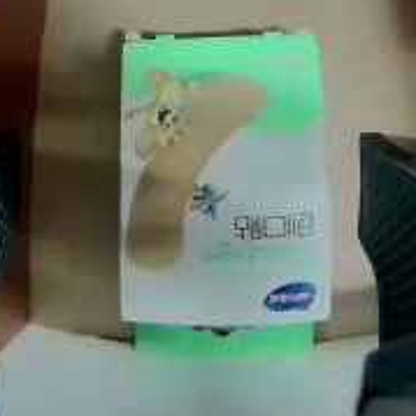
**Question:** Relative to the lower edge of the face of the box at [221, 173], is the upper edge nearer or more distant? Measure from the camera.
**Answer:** Nearer

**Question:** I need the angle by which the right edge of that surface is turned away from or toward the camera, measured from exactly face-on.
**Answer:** 1° toward

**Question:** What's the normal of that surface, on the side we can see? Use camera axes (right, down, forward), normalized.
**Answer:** (-0.05, 0.26, -0.96)

